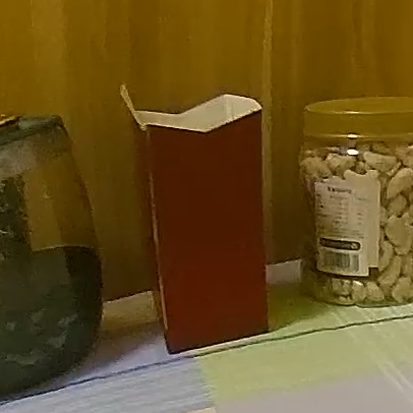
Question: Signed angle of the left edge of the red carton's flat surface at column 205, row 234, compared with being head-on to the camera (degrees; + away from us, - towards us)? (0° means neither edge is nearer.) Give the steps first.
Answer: Normal (right, down, forward): (0.18, 0.20, -0.96)
Result: -11

